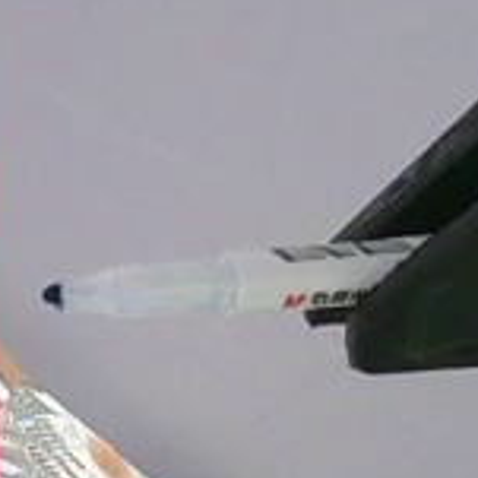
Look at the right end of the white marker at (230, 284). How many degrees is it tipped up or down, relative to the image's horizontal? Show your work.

Ends: right (422, 266); left (46, 301)
Result: up by 5°

